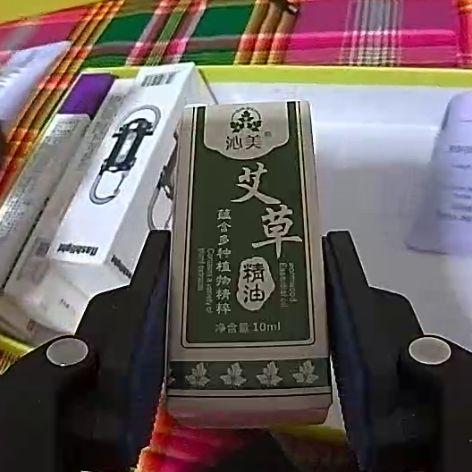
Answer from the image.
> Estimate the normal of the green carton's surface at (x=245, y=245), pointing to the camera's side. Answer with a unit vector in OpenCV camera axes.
[-0.13, -0.39, -0.91]
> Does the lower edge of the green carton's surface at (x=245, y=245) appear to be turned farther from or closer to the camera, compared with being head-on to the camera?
Closer to the camera.
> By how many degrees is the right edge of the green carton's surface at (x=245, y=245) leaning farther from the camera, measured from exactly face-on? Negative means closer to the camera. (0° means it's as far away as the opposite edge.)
-7
